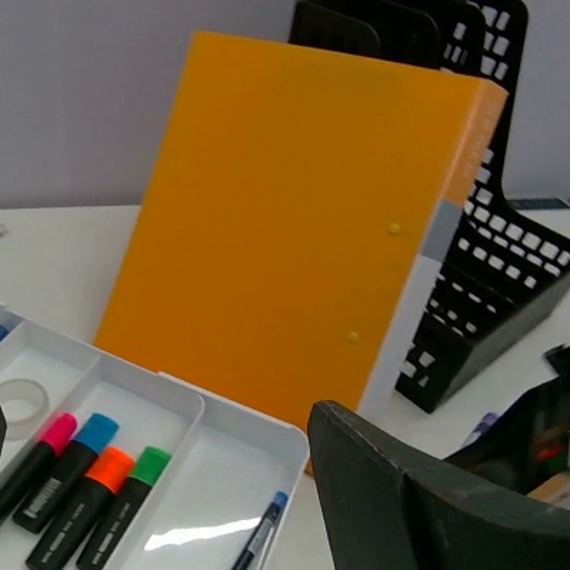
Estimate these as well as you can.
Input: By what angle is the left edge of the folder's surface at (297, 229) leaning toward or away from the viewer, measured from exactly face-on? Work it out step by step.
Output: Normal (right, down, forward): (-0.19, -0.05, -0.98)
Result: away from the viewer by 10°
